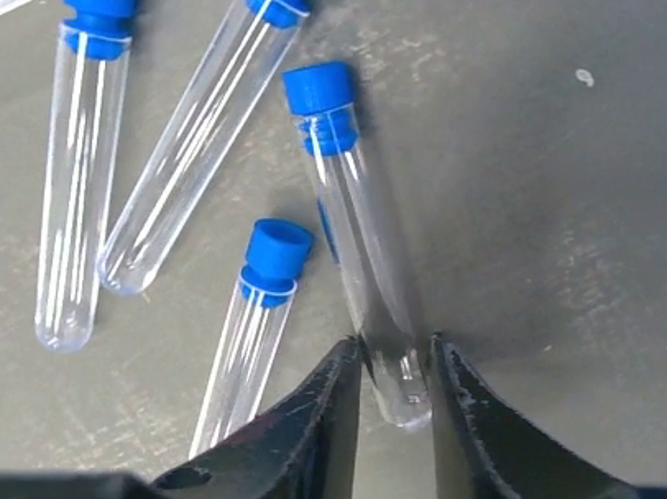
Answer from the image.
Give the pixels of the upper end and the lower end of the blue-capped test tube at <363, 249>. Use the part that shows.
<312, 65> and <414, 429>
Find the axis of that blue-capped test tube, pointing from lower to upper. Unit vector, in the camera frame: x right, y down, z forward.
x=-0.27, y=-0.91, z=-0.33
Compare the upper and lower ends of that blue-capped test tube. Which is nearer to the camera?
The upper end
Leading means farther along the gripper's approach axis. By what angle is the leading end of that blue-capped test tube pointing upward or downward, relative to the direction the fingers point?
Upward by 63°
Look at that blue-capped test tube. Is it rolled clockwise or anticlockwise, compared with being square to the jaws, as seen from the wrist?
Anticlockwise
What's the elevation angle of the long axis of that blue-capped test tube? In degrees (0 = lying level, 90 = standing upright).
3°
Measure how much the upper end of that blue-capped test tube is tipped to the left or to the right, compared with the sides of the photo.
To the left by 16°
